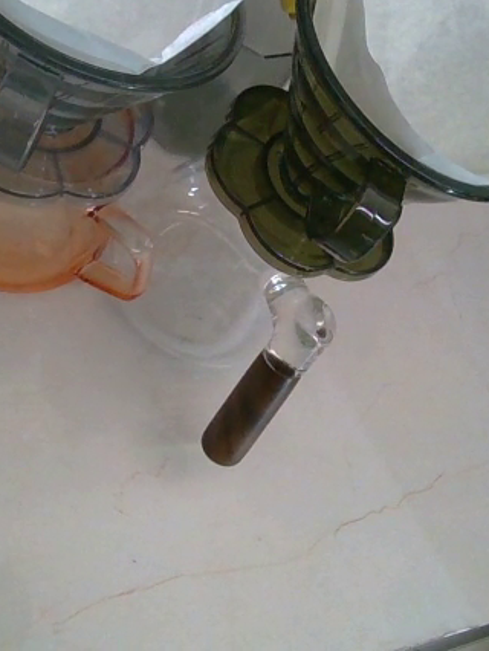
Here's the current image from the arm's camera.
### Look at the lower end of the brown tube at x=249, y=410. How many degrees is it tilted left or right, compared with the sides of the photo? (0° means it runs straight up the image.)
35 degrees left

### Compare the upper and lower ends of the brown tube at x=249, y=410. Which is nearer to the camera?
the upper end

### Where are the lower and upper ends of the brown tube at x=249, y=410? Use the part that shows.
x=213, y=460 and x=283, y=361

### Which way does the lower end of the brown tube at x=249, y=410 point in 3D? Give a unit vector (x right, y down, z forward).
x=-0.47, y=0.74, z=0.48

